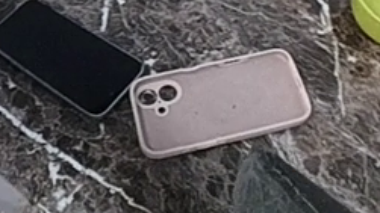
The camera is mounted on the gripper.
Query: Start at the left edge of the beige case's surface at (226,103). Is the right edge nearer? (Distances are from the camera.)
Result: No
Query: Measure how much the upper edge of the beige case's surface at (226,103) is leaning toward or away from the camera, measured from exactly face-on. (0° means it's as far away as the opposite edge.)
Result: Away by 29°
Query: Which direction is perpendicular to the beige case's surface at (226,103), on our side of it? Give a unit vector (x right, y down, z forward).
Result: x=0.08, y=-0.47, z=-0.88
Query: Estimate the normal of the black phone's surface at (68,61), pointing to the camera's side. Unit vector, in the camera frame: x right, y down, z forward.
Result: x=0.05, y=-0.47, z=-0.88
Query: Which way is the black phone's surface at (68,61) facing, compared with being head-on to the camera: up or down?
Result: Up
